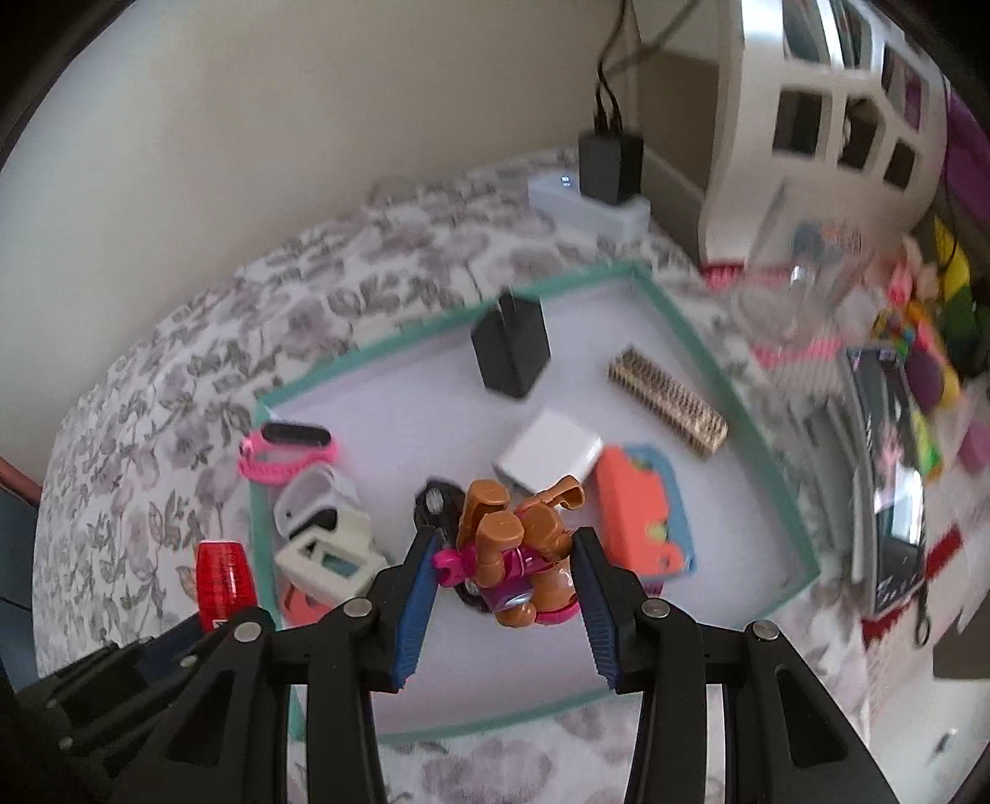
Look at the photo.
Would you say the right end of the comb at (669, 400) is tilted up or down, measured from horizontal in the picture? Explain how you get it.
Ends: right (722, 445); left (613, 358)
Result: Down.
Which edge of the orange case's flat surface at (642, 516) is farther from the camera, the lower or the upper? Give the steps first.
Normal (right, down, forward): (-0.06, -0.68, -0.73)
Result: The upper edge.
